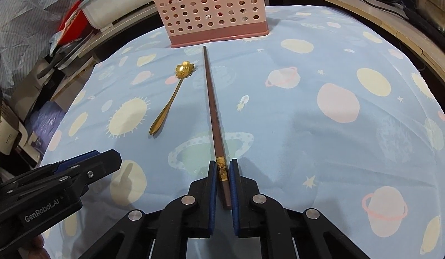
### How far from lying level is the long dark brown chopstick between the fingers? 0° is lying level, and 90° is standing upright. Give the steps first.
Ends: upper 204,46; lower 228,209
Axis, lower to upper (right, down, forward): (-0.14, -0.77, 0.62)
Up: (-0.21, -0.58, -0.79)
Result: 1 deg

